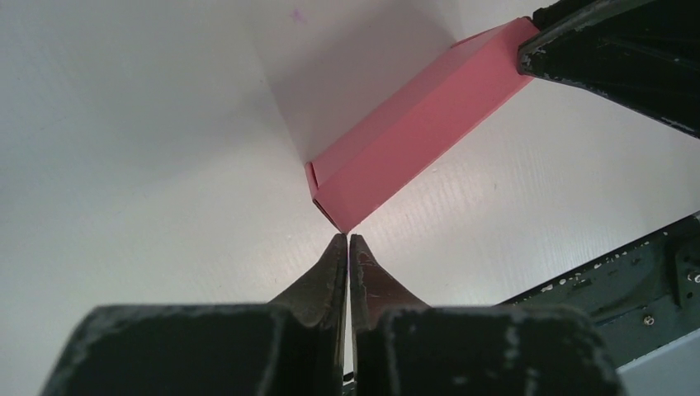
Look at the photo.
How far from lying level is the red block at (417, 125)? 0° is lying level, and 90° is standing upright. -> 2°
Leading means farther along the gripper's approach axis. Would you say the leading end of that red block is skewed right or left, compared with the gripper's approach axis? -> right
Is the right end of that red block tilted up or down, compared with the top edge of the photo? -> up
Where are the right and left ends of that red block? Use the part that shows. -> (536, 28) and (318, 206)
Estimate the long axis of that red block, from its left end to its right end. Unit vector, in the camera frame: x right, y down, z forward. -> (0.77, -0.63, -0.07)
